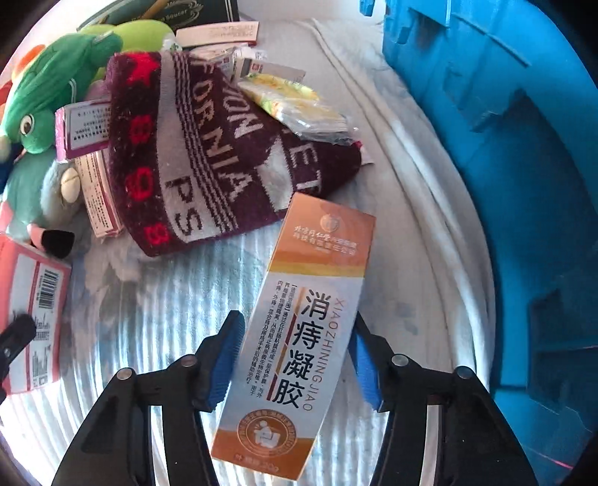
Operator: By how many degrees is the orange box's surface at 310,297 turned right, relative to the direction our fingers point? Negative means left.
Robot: 1
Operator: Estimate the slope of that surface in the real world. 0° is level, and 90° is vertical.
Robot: 4°.
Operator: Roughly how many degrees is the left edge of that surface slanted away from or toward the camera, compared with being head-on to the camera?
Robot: Toward the camera by 5°.
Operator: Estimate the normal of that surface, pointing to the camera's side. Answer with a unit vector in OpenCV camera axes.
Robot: x=0.05, y=-0.31, z=-0.95
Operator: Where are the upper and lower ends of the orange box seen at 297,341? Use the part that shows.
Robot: 331,201 and 258,474
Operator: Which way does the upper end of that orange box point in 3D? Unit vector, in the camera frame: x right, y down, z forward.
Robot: x=0.24, y=-0.90, z=0.35
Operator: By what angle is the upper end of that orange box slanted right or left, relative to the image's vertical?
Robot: Right by 15°.
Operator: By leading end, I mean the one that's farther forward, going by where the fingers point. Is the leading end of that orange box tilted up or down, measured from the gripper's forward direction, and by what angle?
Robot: Up by 57°.
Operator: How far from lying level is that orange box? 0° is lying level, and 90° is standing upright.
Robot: 1°.
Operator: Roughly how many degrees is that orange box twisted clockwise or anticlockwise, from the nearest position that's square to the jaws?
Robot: Clockwise by 17°.
